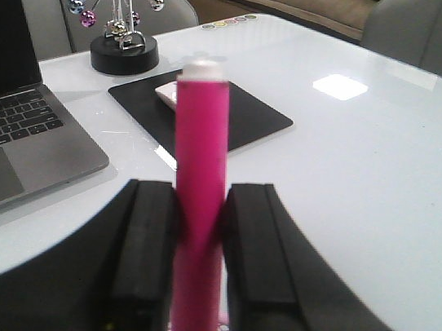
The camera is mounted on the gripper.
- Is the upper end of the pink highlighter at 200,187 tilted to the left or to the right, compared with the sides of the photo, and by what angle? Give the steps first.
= Ends: upper 201,60; lower 198,330
Result: Right by 1 degree.
